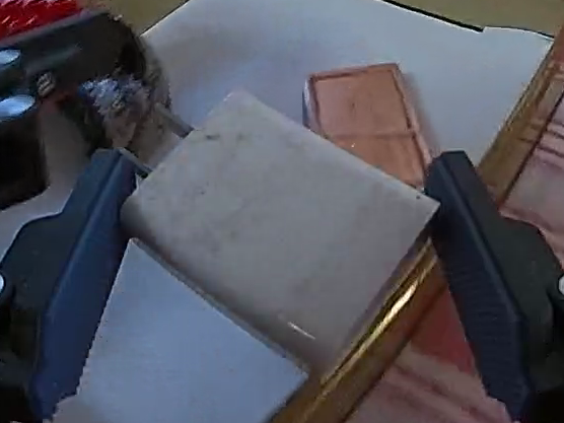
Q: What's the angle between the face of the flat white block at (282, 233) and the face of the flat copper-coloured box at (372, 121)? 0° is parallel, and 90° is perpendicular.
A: 16 degrees
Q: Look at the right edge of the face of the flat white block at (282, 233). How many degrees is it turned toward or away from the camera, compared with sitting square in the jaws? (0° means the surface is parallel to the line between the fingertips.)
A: 5 degrees toward
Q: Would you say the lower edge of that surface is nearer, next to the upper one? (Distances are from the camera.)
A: yes
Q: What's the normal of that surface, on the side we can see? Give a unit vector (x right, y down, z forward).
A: x=-0.08, y=-0.38, z=-0.92
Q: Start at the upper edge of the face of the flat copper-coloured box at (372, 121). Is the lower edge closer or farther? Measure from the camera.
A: closer
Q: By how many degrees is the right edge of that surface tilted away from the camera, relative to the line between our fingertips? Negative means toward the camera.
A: -5
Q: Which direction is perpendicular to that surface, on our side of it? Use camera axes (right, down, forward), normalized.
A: x=-0.08, y=-0.62, z=-0.78
